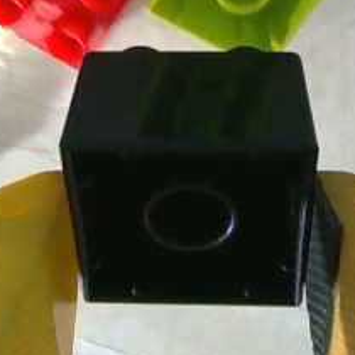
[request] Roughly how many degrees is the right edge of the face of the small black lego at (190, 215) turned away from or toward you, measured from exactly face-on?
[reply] toward by 2°
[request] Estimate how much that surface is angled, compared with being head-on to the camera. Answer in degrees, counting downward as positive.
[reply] 44
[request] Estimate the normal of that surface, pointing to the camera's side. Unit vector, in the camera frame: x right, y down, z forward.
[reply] (-0.03, 0.65, -0.76)
